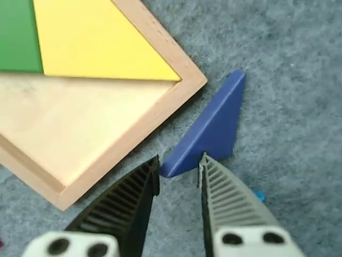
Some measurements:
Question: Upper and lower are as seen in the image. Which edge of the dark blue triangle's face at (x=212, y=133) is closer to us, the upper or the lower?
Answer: Upper

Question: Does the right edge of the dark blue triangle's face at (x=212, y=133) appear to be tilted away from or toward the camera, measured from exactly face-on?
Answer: Away

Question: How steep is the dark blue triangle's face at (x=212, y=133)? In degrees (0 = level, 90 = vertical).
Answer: 25°

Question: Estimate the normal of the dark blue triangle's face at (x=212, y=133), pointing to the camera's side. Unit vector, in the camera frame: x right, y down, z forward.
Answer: [0.40, 0.38, -0.83]

